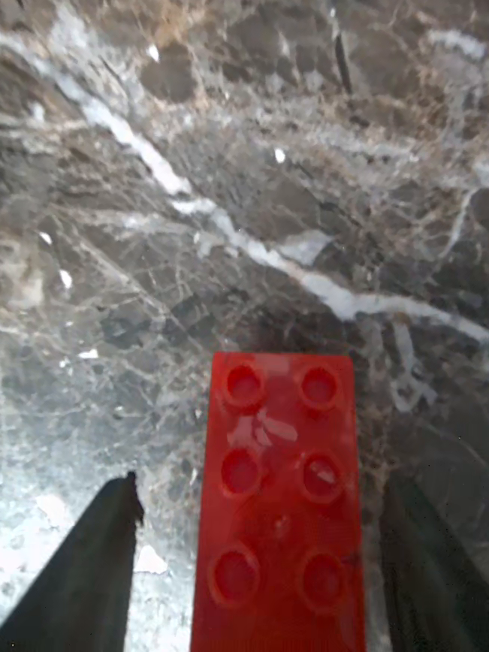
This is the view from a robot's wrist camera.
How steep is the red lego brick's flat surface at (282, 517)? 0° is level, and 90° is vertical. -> 19 deg
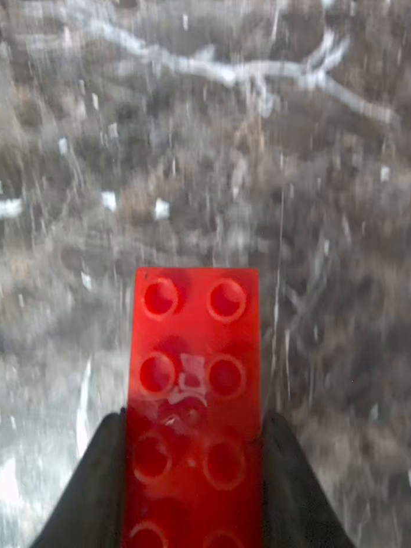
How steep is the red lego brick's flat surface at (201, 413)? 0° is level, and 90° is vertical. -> 9 deg
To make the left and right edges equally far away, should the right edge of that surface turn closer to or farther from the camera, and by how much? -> turn it farther from the camera by 2 deg
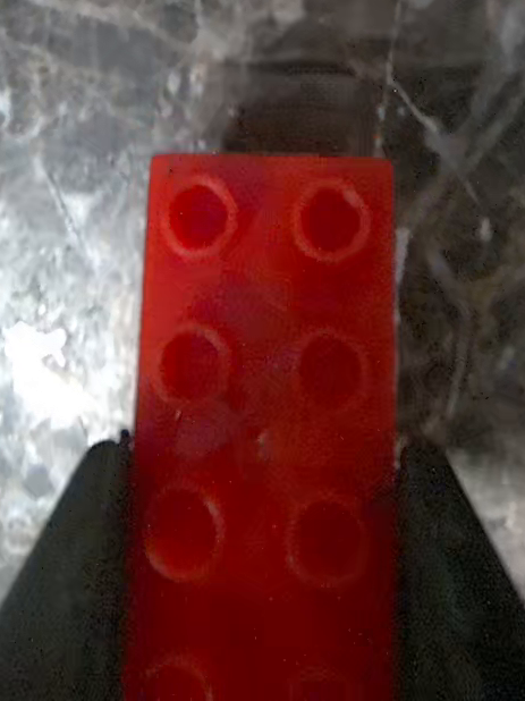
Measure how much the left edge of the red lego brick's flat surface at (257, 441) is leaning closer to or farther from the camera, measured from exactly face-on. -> closer by 3 deg
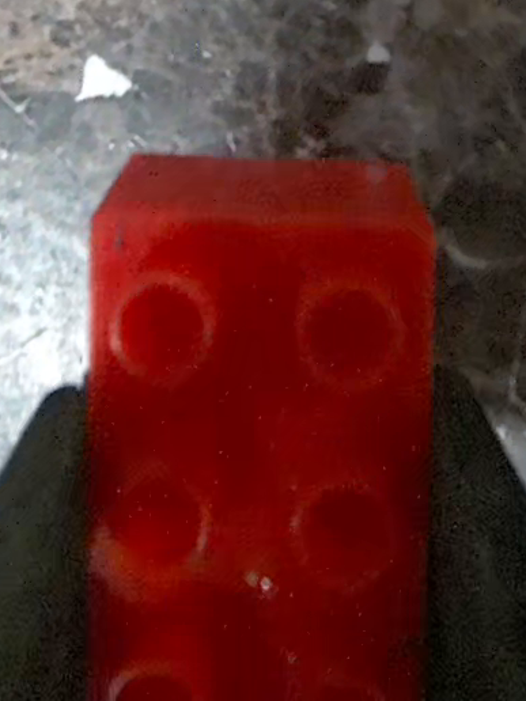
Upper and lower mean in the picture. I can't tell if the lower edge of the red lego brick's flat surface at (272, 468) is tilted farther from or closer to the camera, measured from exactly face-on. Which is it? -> farther
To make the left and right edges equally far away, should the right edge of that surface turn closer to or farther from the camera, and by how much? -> turn it farther from the camera by 1 deg
